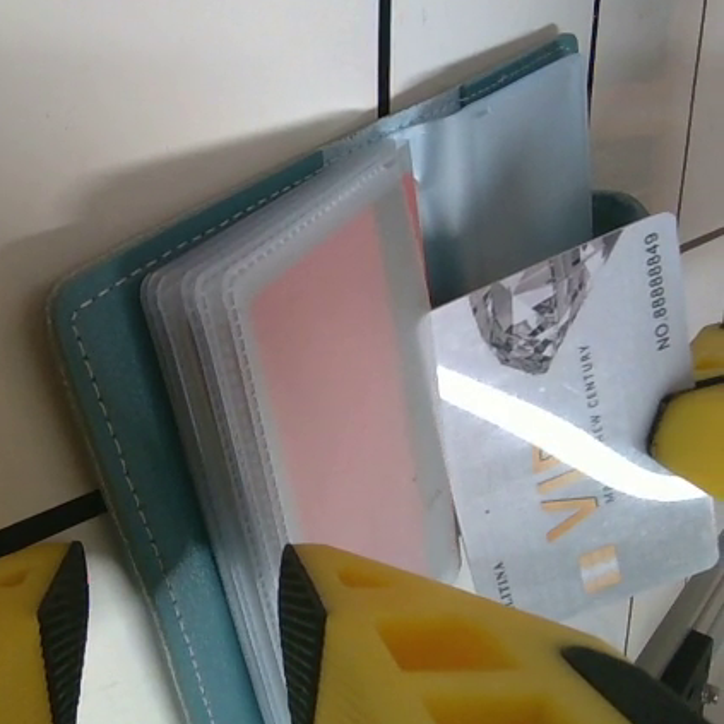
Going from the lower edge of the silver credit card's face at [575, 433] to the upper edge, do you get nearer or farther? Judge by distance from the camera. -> nearer
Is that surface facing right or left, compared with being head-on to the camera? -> right
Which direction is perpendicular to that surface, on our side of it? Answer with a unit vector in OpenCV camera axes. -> x=0.35, y=0.36, z=-0.87
